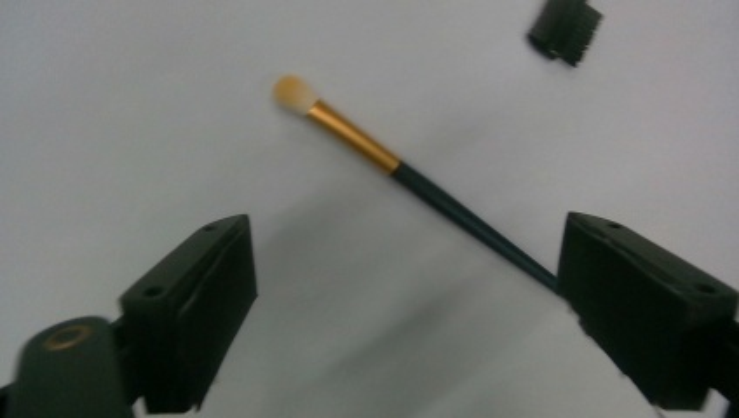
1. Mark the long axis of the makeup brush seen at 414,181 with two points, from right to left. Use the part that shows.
556,287 and 278,80
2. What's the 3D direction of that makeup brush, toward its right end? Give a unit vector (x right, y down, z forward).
x=0.79, y=0.55, z=0.26
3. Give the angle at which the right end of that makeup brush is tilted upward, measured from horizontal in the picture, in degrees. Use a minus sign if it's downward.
-37
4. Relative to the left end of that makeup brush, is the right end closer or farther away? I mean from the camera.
farther away
